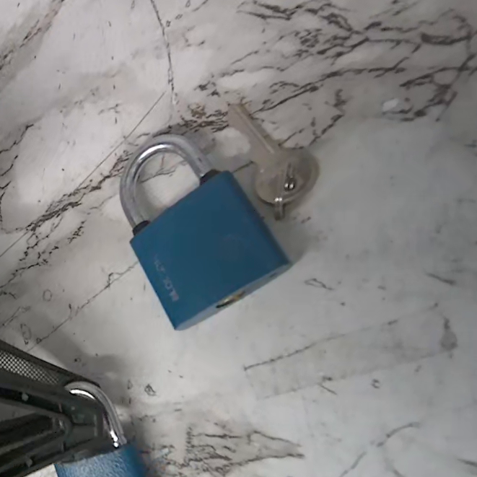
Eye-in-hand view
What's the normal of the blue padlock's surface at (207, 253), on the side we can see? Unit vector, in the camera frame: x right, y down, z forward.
(-0.29, -0.15, -0.95)
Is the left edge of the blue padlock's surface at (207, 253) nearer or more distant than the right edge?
more distant
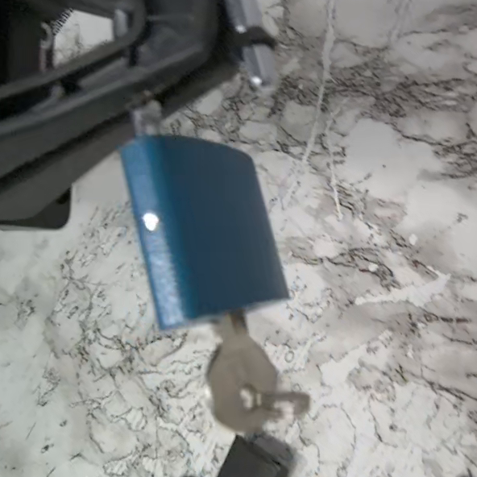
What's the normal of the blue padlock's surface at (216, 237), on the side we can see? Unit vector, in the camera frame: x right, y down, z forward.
(0.66, -0.29, -0.69)
